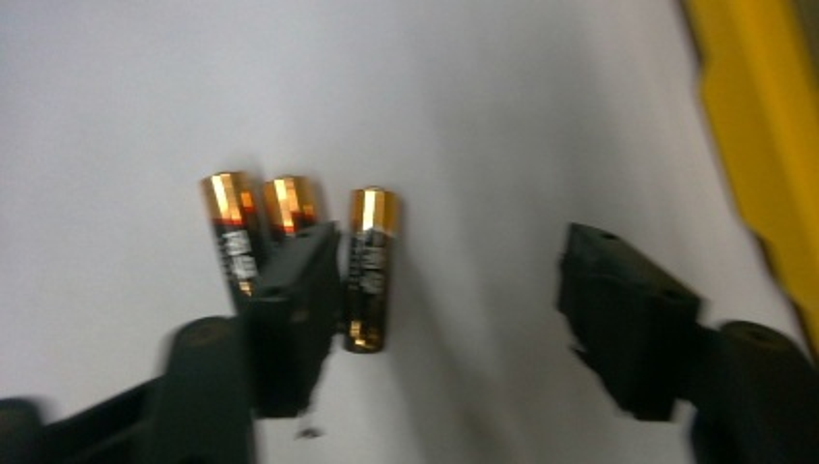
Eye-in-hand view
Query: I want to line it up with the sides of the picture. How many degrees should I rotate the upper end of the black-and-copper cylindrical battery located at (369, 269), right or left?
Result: turn it left by 5 degrees
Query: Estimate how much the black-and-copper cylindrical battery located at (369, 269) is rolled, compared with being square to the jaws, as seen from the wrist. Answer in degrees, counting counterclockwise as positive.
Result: -5
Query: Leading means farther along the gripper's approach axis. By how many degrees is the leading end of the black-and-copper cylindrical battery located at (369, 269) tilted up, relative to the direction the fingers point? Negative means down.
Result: 71
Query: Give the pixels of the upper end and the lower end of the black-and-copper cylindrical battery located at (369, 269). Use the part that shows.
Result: (376, 188) and (361, 353)
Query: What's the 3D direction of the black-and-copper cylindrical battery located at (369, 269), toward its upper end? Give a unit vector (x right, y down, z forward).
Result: x=0.09, y=-1.00, z=0.02
